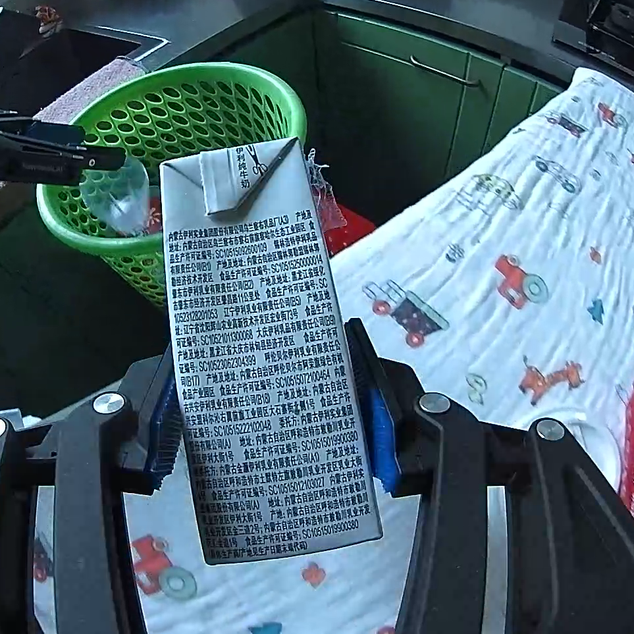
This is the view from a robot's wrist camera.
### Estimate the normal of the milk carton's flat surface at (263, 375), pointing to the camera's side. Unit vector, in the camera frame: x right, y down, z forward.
(0.06, -0.21, -0.98)

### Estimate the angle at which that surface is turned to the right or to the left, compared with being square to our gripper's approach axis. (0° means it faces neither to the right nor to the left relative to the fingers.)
4° left

